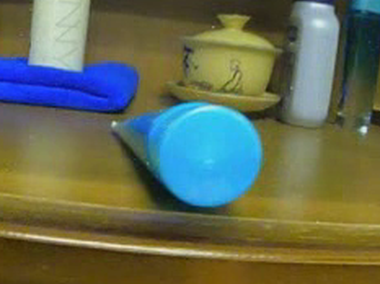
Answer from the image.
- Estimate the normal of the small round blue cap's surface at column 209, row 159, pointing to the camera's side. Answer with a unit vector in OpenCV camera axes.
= [0.10, -0.01, -1.00]
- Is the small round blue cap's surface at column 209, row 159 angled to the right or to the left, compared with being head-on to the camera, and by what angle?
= 8 degrees right
